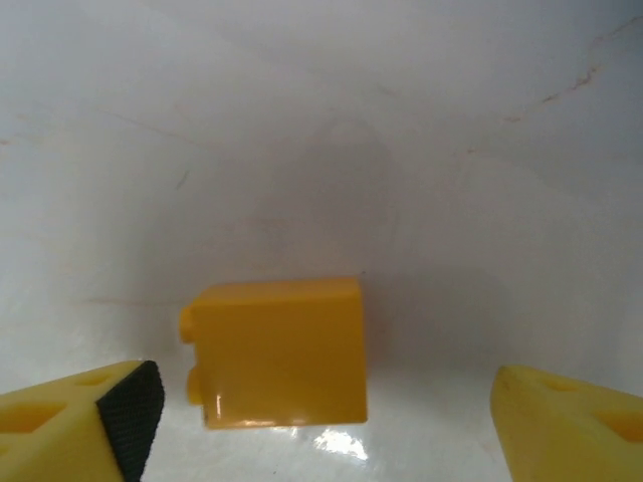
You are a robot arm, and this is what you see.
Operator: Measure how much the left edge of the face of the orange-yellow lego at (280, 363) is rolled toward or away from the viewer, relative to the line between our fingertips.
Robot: 1 degree away from the viewer
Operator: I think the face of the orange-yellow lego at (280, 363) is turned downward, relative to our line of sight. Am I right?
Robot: yep
